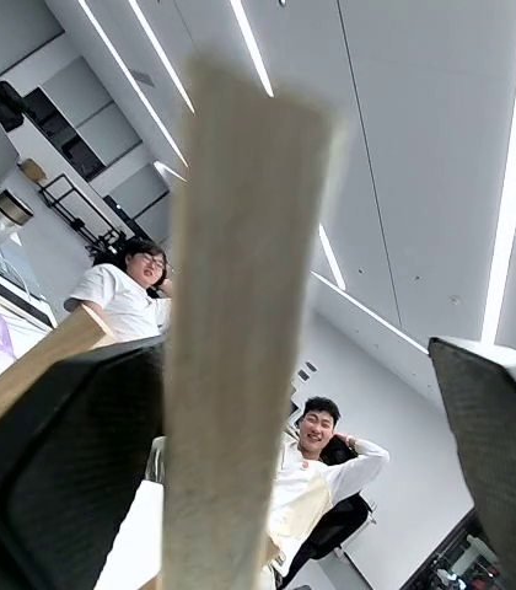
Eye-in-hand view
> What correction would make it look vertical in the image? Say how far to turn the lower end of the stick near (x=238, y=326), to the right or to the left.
Turn it to the right by 6 deg.
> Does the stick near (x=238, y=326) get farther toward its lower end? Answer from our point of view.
Yep.
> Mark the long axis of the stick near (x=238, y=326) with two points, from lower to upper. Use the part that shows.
(x=210, y=589) and (x=265, y=73)
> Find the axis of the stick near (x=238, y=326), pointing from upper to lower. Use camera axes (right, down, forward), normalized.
(-0.12, 0.96, 0.25)
